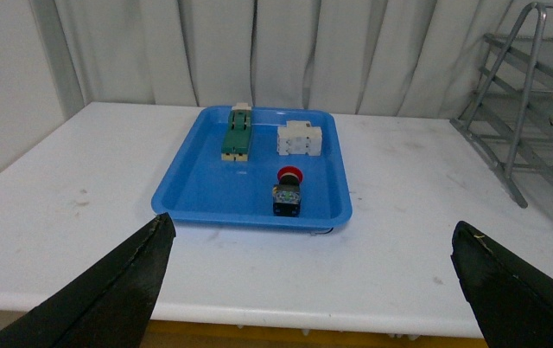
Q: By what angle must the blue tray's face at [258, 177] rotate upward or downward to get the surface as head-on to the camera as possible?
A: Turn it down by 53°
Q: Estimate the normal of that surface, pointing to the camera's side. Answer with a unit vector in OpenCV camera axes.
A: [0.02, -0.80, -0.60]
